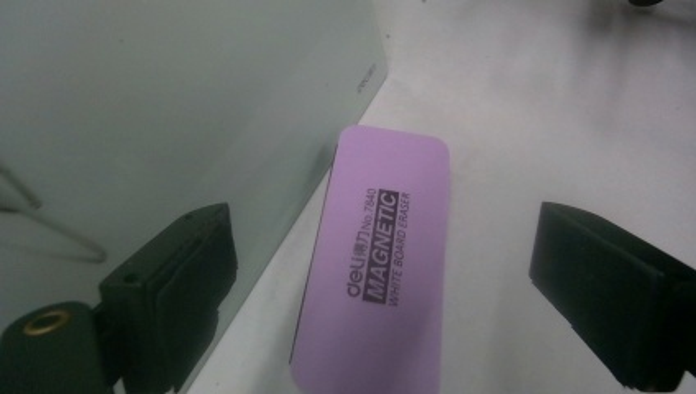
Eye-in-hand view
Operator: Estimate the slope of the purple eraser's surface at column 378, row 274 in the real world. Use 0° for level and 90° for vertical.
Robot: 0°
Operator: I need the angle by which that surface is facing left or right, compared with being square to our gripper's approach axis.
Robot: right by 4°
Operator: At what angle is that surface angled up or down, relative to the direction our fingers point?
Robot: up by 44°
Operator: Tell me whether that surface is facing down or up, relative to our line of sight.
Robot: up
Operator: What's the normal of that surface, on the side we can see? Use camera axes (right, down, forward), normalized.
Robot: x=0.05, y=-0.44, z=-0.90
